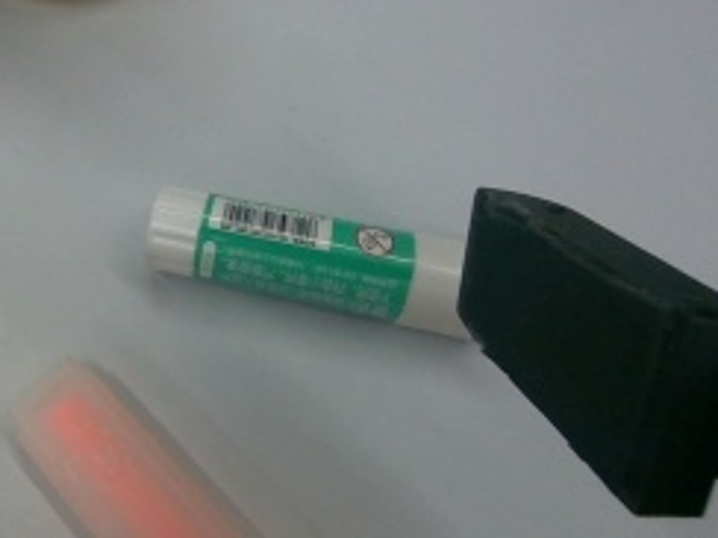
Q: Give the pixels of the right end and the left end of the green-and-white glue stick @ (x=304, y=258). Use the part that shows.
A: (x=477, y=296) and (x=149, y=224)
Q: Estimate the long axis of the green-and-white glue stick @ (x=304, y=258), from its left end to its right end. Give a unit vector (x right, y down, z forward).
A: x=0.97, y=0.20, z=0.15
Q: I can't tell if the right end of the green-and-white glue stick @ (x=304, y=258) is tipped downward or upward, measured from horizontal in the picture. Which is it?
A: Downward
